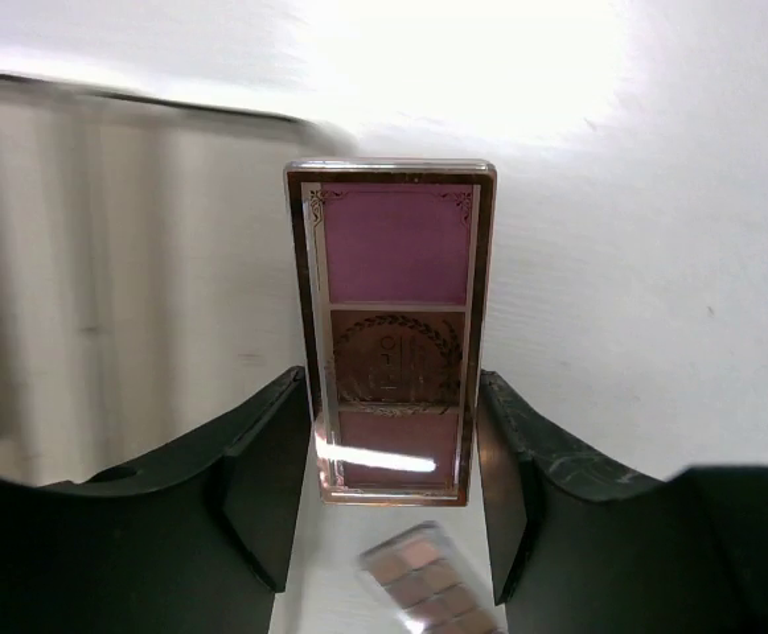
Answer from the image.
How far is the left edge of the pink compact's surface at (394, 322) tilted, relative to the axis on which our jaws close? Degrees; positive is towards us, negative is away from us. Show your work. Normal (right, down, forward): x=-0.09, y=0.48, z=-0.87
Line between the fingertips: x=1.00, y=0.00, z=-0.07
Result: -2
